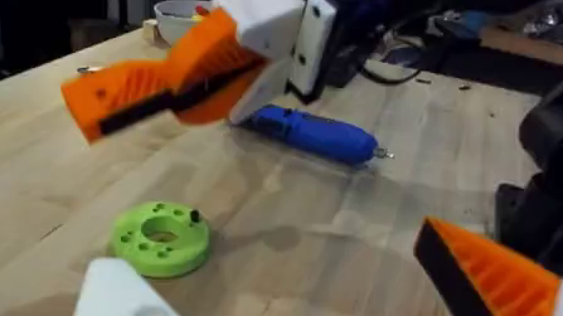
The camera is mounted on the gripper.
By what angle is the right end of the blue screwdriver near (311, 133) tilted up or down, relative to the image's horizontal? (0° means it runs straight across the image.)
Down by 16 degrees
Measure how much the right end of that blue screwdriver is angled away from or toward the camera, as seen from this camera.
Toward the camera by 16 degrees
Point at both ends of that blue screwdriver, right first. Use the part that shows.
(379, 153) and (246, 114)
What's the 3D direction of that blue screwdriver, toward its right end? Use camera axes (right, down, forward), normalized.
(0.90, 0.31, -0.31)
